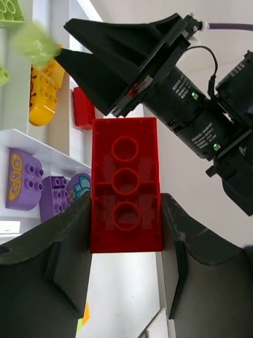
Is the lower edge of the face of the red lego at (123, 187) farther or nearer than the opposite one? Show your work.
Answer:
Normal (right, down, forward): x=-0.07, y=-0.28, z=-0.96
Result: nearer
